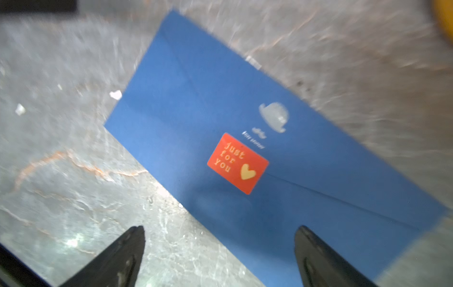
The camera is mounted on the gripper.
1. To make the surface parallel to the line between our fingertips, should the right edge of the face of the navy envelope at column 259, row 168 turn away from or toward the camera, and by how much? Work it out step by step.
Normal (right, down, forward): [-0.16, 0.01, -0.99]
Line between the fingertips: [1.00, 0.01, 0.04]
Result: Turn it 12° away from the camera
